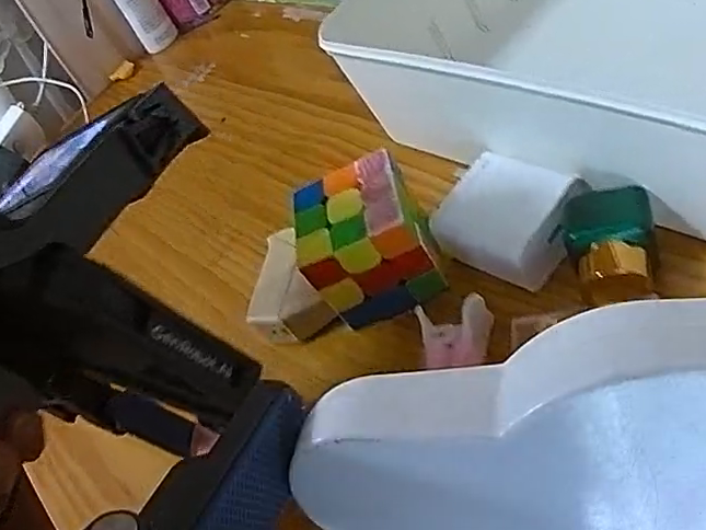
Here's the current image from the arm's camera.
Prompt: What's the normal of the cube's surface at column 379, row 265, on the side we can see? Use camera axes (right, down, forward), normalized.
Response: [0.12, 0.70, -0.71]

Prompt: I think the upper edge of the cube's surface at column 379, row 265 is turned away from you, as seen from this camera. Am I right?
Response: no

